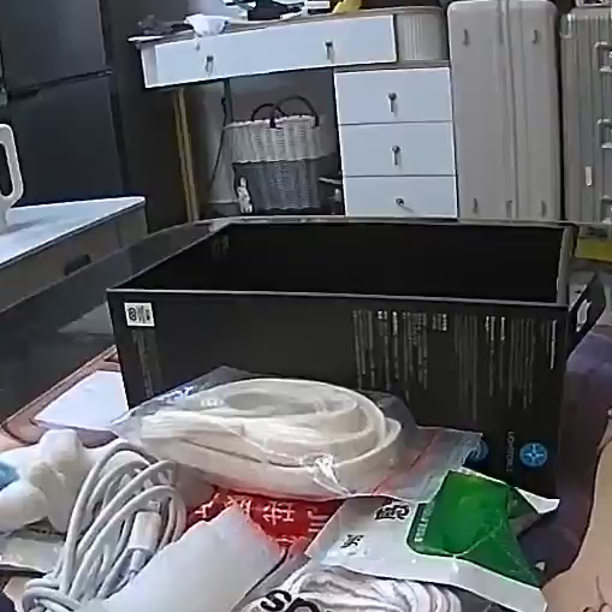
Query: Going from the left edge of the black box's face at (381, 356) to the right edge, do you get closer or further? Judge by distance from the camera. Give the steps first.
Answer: Normal (right, down, forward): x=-0.30, y=0.30, z=-0.91
Result: Closer
